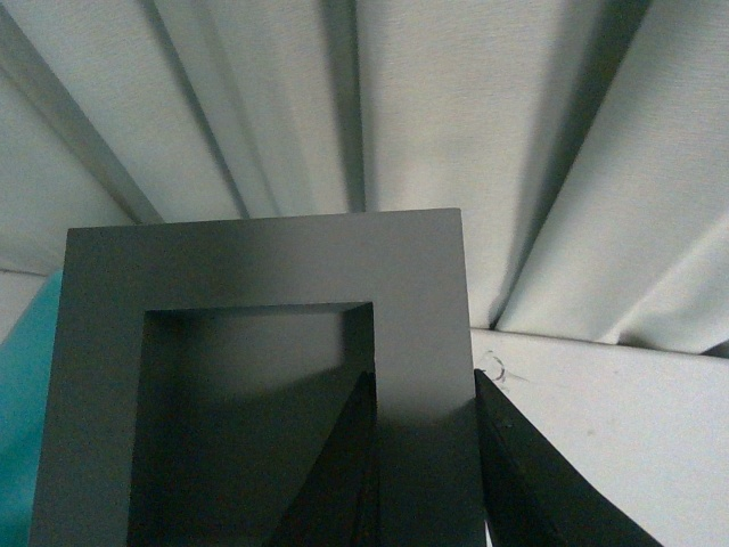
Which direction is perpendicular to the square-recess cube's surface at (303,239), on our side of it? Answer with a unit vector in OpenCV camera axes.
(-0.06, -0.25, -0.97)
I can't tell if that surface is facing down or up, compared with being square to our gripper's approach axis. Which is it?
up
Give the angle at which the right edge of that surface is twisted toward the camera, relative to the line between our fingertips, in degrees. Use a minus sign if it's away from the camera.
4
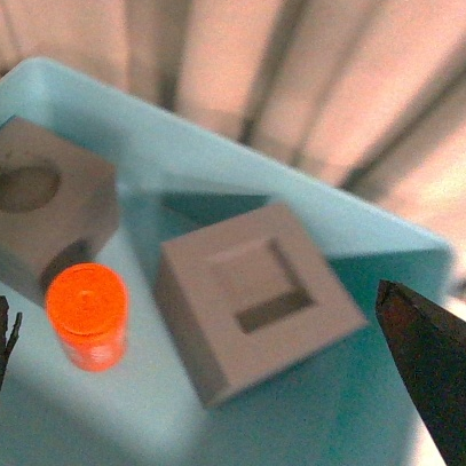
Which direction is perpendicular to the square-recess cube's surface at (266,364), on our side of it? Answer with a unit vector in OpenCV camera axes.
(0.22, -0.52, -0.83)
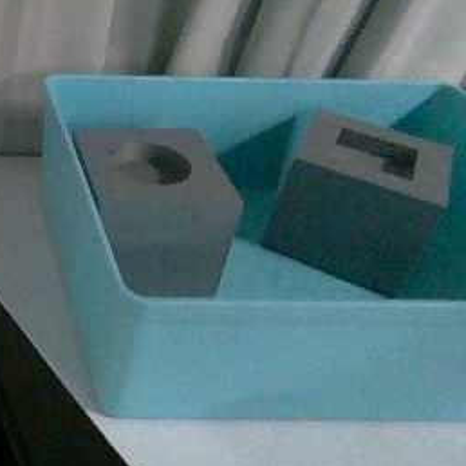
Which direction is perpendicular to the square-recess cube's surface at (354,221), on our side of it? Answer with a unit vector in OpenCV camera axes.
(-0.25, 0.52, -0.82)
